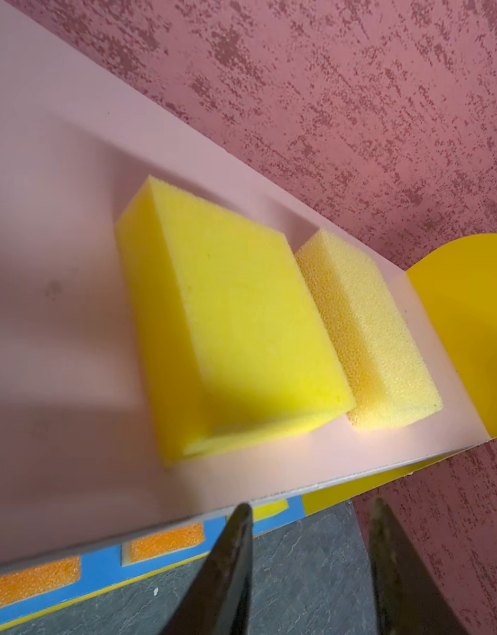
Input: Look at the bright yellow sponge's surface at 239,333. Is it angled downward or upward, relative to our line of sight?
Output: up
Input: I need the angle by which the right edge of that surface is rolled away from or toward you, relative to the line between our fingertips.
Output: away by 45°
